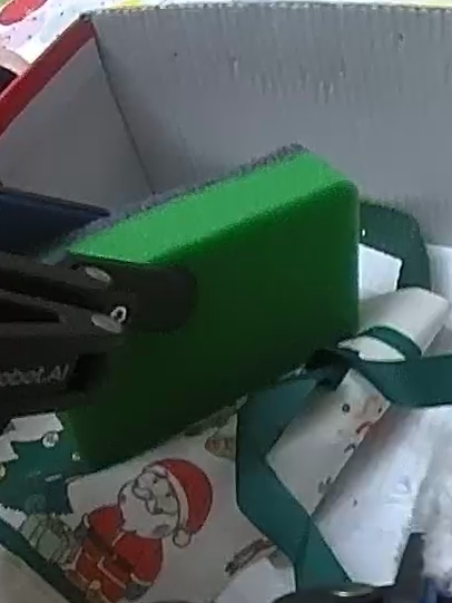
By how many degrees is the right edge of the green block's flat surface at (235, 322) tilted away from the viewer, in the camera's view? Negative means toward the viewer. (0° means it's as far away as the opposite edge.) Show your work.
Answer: Normal (right, down, forward): x=0.46, y=0.41, z=-0.79
Result: 31
